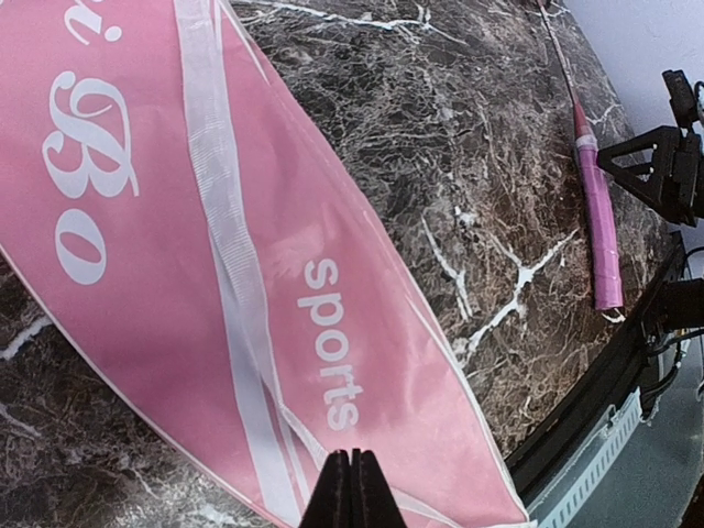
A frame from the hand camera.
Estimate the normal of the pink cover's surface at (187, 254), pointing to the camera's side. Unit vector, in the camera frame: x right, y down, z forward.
x=0.39, y=-0.14, z=-0.91
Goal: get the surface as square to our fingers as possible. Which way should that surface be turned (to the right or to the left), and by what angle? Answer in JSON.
{"turn": "left", "degrees": 26}
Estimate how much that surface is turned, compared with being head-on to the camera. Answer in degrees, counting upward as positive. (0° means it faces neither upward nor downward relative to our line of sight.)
9
